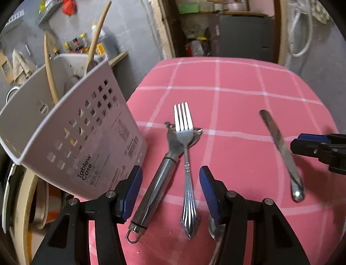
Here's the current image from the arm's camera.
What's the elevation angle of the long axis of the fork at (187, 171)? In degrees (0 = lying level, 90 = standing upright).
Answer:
1°
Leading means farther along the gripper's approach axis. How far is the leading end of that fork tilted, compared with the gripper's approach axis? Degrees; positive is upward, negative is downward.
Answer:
35
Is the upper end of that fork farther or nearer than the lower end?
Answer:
farther
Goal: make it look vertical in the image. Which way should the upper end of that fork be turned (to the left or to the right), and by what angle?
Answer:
turn it 4° right
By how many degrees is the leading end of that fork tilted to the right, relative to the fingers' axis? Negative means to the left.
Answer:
0
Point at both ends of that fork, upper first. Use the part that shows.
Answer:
(181, 102) and (190, 239)
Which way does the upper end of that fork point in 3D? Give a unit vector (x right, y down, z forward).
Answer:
[-0.01, -0.76, 0.65]
